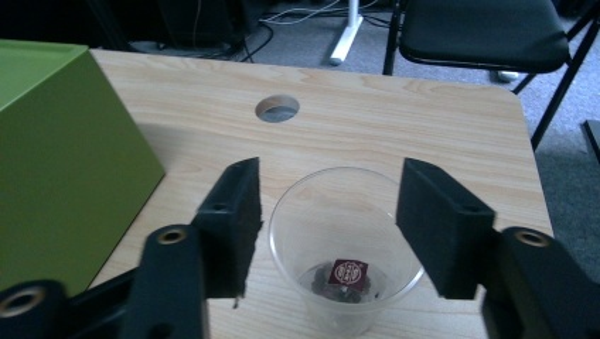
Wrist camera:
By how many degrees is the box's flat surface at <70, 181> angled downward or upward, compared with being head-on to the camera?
11 degrees downward.

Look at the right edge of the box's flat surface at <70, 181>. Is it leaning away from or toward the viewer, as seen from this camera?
Away from the viewer.

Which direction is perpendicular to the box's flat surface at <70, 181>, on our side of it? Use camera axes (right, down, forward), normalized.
x=0.97, y=0.14, z=-0.22

